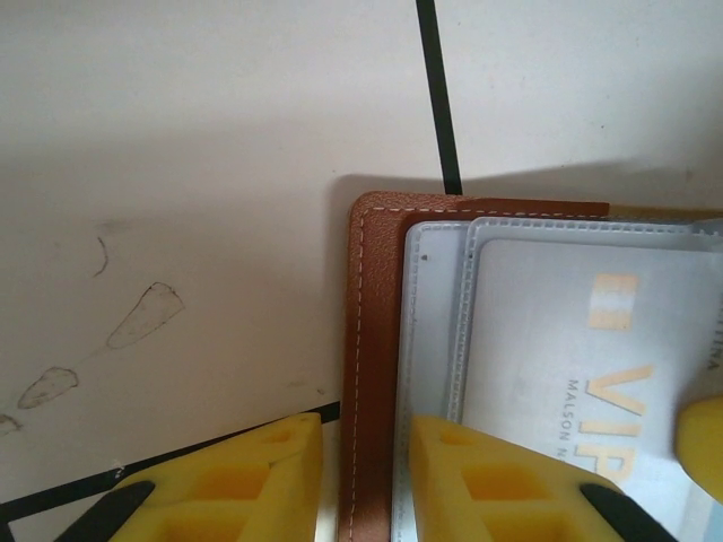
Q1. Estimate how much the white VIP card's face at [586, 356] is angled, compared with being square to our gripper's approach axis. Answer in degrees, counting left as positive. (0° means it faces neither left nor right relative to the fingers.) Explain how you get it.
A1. Normal (right, down, forward): [0.00, 0.20, -0.98]
Fingers: [0.00, -0.44, 0.90]
Result: 0

